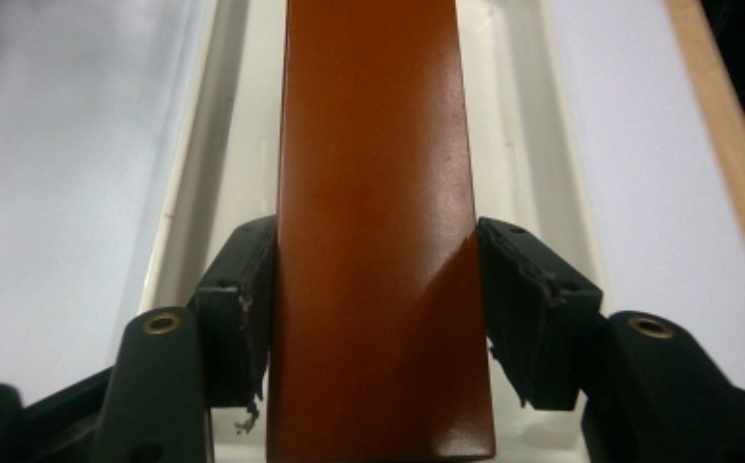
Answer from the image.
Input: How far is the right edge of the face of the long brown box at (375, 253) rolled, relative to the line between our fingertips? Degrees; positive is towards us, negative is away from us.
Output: -1
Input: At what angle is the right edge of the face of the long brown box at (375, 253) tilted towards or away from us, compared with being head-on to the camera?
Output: 7 deg away from us
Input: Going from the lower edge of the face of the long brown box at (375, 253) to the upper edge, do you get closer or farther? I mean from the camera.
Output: farther
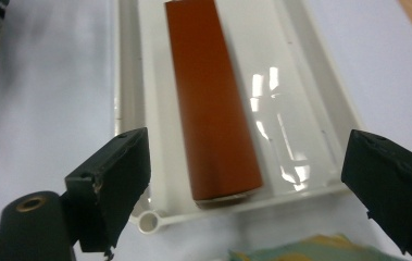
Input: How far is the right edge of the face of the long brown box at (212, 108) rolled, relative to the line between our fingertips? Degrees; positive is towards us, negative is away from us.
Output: 0
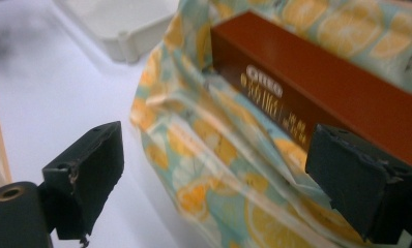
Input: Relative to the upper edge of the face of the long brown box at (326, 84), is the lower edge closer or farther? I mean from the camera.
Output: closer
